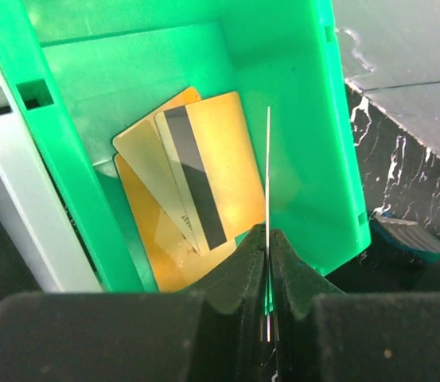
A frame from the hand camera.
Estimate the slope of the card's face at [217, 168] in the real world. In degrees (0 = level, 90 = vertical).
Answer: 2 degrees
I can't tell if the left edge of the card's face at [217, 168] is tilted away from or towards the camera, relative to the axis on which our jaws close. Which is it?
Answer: towards the camera
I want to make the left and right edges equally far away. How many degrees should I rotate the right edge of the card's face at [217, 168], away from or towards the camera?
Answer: turn it towards the camera by 22 degrees
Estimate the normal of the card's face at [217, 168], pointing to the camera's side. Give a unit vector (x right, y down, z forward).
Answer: [0.38, 0.09, -0.92]
